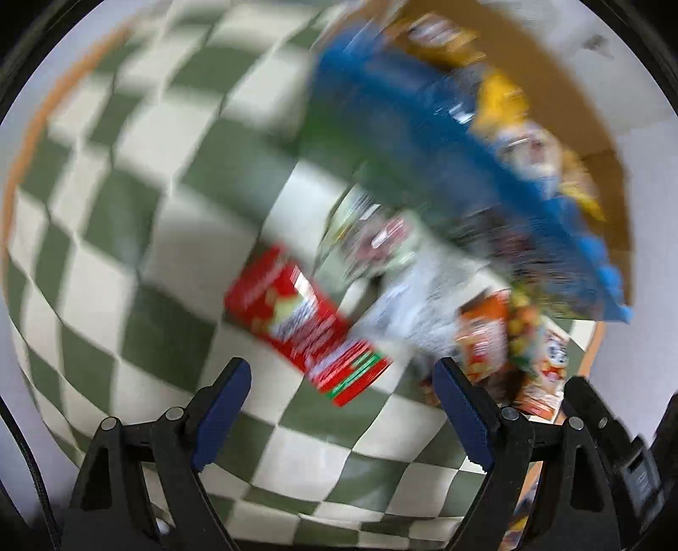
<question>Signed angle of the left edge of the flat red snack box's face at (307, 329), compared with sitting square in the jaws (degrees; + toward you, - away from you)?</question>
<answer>8</answer>
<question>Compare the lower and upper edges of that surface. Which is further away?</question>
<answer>Lower</answer>
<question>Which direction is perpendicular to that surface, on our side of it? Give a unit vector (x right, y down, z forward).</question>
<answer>[0.15, 0.11, -0.98]</answer>
